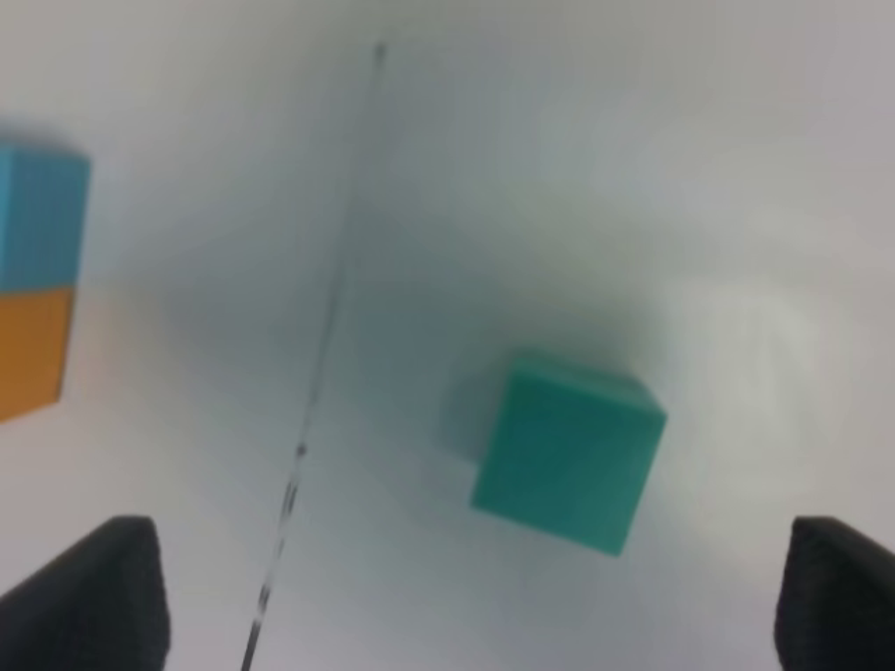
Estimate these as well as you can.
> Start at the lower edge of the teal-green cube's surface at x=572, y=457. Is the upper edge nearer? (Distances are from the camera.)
yes
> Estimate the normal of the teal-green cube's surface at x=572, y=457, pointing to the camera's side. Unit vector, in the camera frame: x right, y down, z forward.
x=-0.19, y=0.11, z=-0.98
